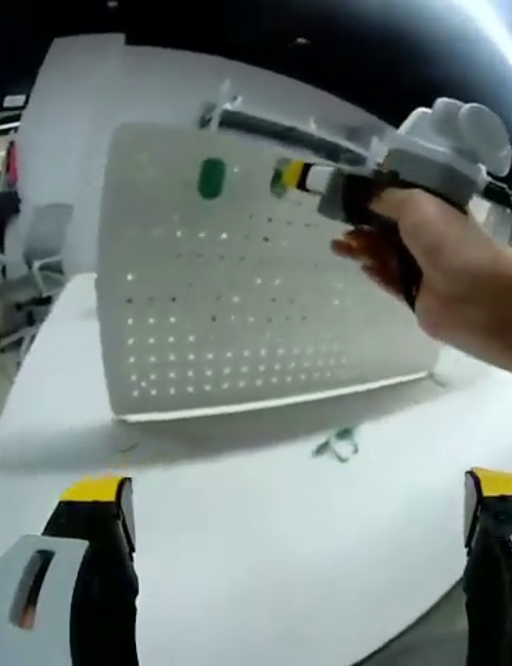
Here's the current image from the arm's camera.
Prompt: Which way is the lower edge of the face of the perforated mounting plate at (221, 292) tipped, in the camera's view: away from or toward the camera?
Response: away

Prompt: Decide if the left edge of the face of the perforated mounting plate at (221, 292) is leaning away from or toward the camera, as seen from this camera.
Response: toward

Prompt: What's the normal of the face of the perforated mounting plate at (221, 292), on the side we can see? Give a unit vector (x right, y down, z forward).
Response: x=0.37, y=0.44, z=-0.82

